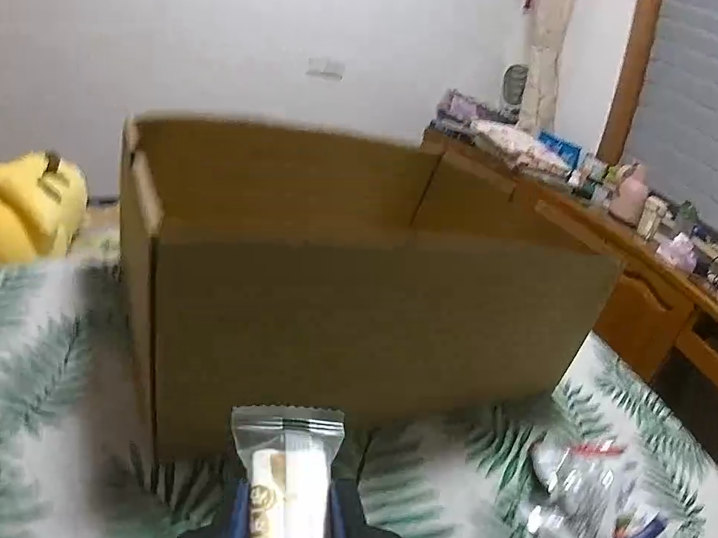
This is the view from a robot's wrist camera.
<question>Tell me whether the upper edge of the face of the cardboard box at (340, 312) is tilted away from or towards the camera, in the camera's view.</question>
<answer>Towards.</answer>
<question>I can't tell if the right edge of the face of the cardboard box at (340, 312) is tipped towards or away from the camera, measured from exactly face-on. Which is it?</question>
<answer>Away.</answer>
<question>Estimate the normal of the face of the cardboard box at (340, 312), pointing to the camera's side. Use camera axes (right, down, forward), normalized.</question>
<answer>(0.45, 0.52, -0.73)</answer>
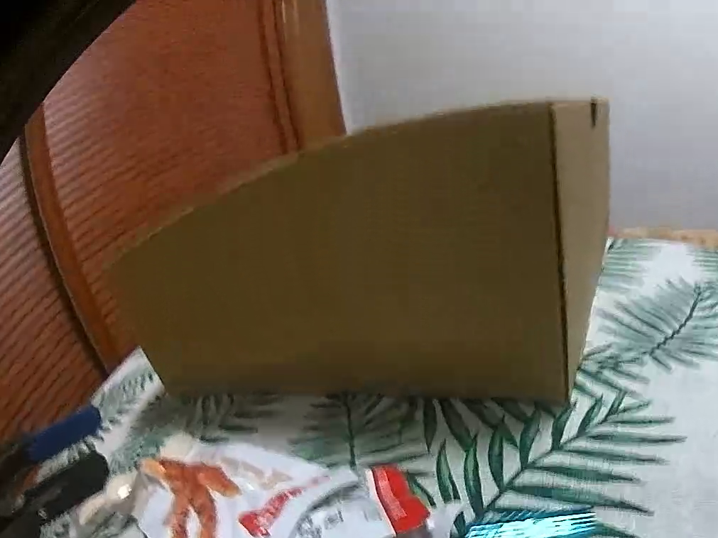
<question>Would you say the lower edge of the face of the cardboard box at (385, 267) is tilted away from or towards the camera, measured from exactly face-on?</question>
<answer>Away.</answer>
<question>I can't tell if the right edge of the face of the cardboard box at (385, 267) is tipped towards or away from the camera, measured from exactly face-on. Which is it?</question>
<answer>Towards.</answer>
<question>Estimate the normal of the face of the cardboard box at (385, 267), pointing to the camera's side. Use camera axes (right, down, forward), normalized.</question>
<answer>(-0.48, 0.45, -0.75)</answer>
